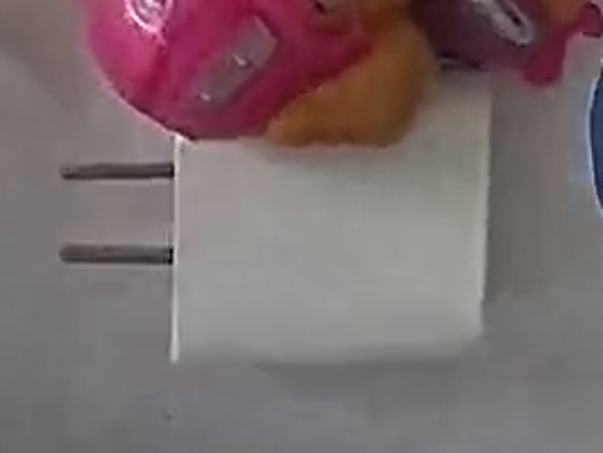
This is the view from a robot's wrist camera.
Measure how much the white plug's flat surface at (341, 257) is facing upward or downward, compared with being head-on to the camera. Down by 16 degrees
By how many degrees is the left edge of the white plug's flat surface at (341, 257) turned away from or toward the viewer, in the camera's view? Toward by 7 degrees
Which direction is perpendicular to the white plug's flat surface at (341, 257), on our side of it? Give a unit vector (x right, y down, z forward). [0.08, 0.25, -0.97]
